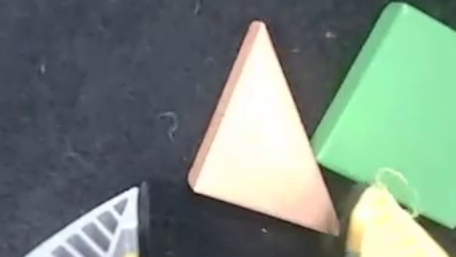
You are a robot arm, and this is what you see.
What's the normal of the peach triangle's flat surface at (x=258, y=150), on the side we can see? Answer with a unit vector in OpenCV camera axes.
[0.13, 0.12, -0.98]
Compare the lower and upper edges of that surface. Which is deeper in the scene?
the lower edge
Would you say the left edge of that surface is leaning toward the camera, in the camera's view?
yes
